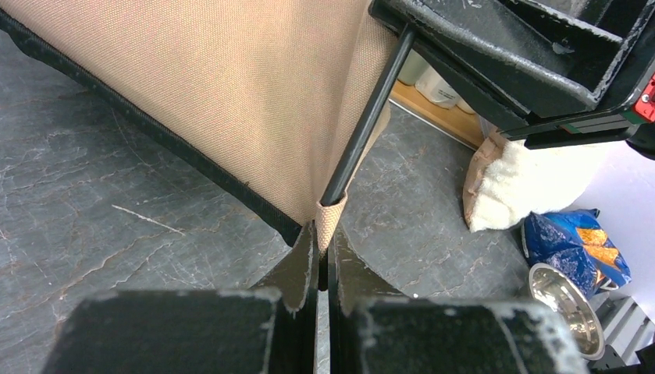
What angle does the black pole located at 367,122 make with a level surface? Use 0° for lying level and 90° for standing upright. 44 degrees.
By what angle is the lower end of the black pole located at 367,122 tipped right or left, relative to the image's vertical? Left by 25 degrees.
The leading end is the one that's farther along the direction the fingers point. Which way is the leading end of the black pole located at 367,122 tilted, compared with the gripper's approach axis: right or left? Right.
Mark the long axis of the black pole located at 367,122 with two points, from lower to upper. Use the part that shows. 326,207 and 412,25
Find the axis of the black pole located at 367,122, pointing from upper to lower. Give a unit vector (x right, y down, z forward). (-0.43, 0.91, 0.00)
